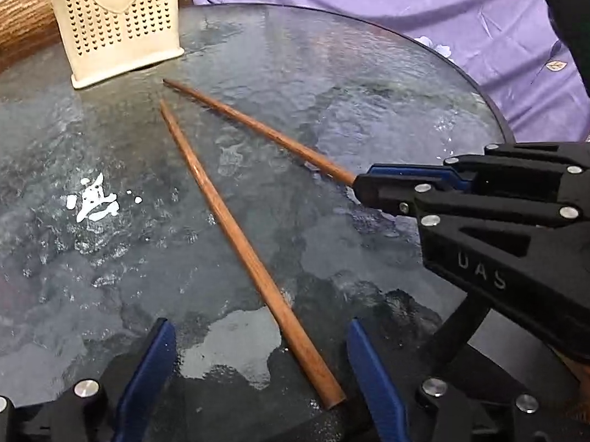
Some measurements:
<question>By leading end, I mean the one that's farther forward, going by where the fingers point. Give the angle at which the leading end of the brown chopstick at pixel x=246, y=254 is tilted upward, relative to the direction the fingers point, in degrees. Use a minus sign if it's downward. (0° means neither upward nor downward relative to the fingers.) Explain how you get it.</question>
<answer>Ends: upper x=159, y=102; lower x=338, y=403
Axis, lower to upper (right, down, forward): (-0.50, -0.66, 0.56)
Fingers: (-0.10, -0.22, 0.97)
Result: 34</answer>
